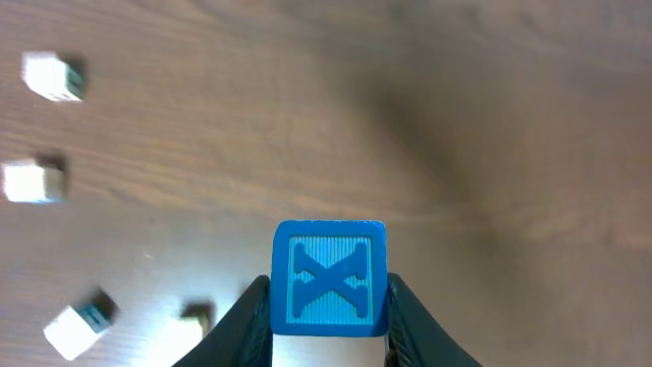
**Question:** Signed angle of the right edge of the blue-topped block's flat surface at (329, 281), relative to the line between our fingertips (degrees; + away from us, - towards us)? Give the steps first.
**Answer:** Normal (right, down, forward): x=0.00, y=-0.33, z=-0.94
Line between the fingertips: x=1.00, y=0.01, z=0.00
Result: 0

